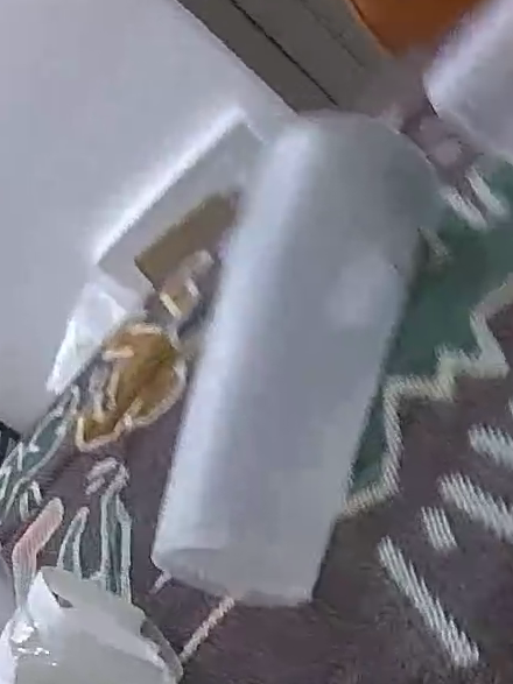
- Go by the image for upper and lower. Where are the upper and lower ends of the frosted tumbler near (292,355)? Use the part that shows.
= (367,117) and (223,596)
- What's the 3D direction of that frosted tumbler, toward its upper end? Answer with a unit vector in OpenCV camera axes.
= x=0.27, y=-0.85, z=0.45
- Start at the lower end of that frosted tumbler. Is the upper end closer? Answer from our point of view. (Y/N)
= N
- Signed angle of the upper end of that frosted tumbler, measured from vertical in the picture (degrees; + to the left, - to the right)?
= -17
